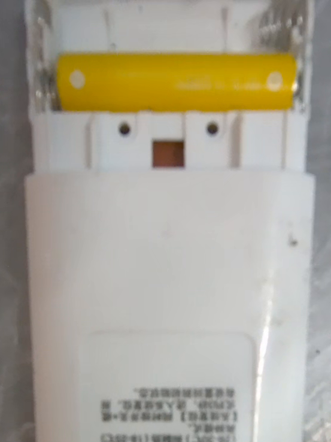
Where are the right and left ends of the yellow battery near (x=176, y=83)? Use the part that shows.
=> (x=296, y=81) and (x=56, y=84)
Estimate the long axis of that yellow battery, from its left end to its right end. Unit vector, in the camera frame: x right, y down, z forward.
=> x=1.00, y=0.00, z=-0.05
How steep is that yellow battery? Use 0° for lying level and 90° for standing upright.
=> 0°
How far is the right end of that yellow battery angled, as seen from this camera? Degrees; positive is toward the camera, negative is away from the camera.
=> 2
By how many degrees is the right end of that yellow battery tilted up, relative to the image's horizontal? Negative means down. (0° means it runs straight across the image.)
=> 1
